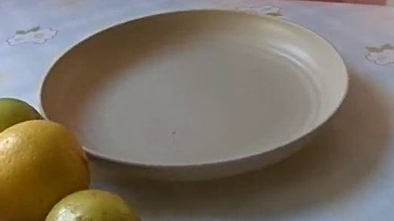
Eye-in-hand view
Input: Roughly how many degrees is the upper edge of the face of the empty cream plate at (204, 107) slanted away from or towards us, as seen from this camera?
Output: 56 deg away
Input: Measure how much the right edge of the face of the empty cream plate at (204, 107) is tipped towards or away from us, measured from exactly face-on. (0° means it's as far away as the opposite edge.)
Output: 7 deg towards
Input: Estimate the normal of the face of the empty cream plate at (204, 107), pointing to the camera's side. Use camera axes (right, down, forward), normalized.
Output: x=-0.08, y=-0.82, z=-0.57
